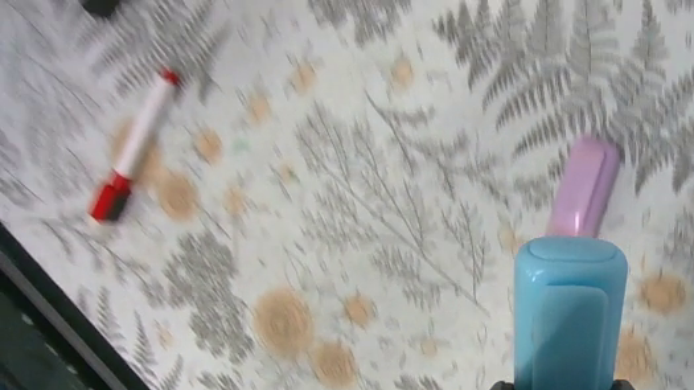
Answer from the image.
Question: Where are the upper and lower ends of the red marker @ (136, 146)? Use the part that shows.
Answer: (171, 71) and (100, 222)

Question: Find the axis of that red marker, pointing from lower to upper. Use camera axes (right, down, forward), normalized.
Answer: (0.48, -0.85, -0.21)

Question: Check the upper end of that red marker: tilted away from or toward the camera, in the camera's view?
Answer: toward

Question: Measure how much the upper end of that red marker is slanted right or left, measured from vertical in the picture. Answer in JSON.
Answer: {"direction": "right", "degrees": 25}

